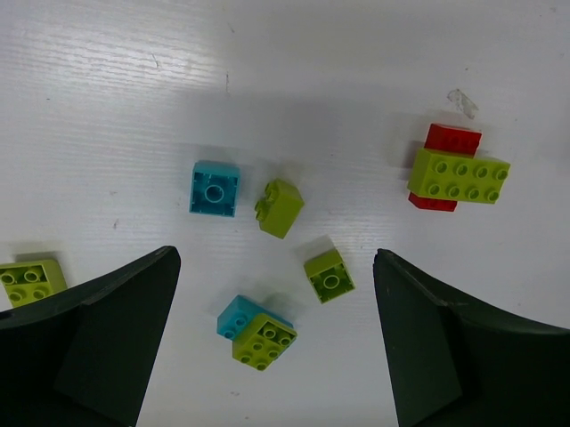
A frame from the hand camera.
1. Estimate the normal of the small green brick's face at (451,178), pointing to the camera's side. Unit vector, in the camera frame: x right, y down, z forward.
x=0.13, y=0.39, z=-0.91
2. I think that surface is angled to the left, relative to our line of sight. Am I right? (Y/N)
N
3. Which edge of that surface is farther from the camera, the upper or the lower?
the lower edge
